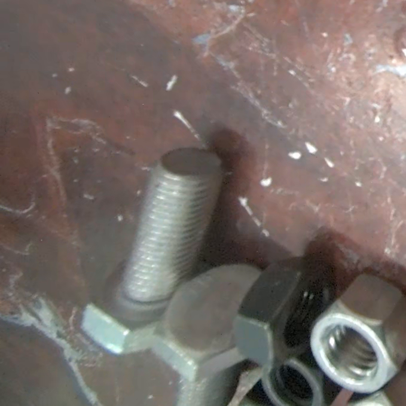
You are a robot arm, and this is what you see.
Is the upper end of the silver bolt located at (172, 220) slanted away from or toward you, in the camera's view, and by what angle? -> 40 degrees toward me
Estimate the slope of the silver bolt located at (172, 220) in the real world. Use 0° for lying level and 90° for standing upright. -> 8 degrees
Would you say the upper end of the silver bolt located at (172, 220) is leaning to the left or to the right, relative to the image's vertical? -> To the right
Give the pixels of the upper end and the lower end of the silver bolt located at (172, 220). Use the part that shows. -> (195, 148) and (147, 302)
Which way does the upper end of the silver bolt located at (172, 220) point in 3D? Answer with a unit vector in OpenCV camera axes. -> (0.14, -0.77, -0.62)
